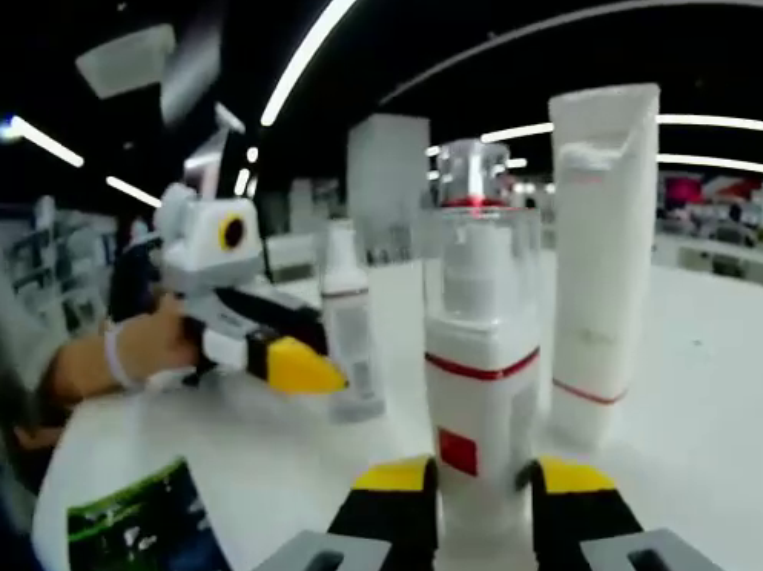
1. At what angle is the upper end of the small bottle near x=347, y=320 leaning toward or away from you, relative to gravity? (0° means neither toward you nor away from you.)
2 deg away from me.
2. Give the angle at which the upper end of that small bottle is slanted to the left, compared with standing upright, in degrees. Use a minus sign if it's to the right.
1
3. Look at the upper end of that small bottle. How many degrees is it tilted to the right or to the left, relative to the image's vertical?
9 deg to the left.
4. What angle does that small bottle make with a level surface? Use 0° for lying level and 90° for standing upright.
88 deg.
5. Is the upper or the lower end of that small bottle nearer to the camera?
The upper end.
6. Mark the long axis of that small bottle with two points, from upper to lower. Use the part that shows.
x=336, y=220 and x=367, y=419
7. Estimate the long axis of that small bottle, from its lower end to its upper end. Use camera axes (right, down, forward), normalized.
[-0.11, -0.98, -0.18]
